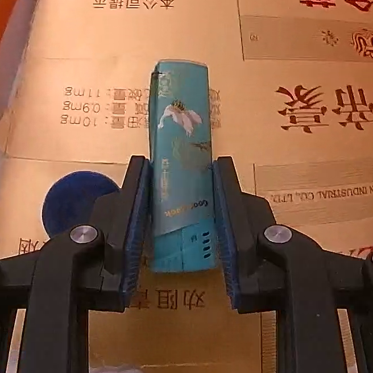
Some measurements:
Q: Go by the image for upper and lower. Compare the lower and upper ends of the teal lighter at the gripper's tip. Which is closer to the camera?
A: the lower end
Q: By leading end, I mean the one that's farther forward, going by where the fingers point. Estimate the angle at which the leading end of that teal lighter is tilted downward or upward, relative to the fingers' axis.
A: 45° upward
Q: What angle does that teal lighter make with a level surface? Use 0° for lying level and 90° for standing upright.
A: 4°
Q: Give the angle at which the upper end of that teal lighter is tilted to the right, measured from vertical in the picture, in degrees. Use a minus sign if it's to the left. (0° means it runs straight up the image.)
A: -2
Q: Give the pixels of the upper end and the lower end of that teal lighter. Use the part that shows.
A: (178,59) and (186,272)
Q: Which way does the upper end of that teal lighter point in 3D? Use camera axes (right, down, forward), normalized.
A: x=-0.04, y=-0.98, z=0.20
